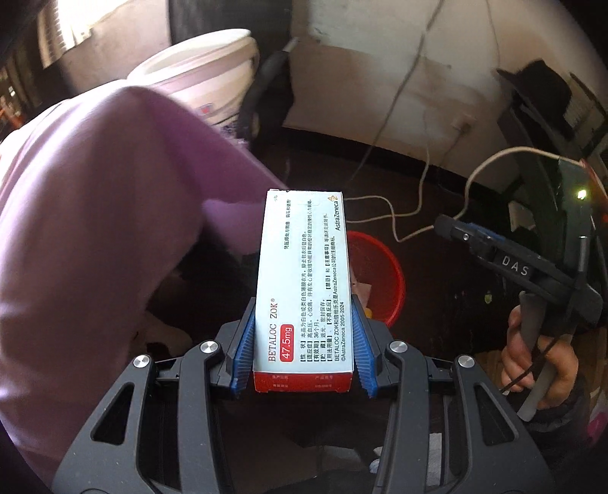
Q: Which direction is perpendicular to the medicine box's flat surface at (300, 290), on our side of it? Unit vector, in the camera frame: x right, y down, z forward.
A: (0.06, -0.52, -0.86)
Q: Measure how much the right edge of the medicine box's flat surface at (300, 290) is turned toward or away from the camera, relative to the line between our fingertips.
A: away by 3°
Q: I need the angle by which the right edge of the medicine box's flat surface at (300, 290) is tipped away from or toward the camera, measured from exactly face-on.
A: away by 3°
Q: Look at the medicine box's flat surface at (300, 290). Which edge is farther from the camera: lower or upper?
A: upper
